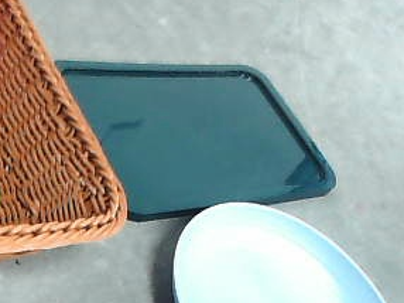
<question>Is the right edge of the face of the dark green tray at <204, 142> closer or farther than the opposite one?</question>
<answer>farther</answer>
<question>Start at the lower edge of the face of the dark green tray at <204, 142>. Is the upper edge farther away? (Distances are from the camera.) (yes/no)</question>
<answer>yes</answer>
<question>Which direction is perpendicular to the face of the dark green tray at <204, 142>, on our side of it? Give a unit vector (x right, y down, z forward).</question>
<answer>(0.53, -0.65, -0.54)</answer>
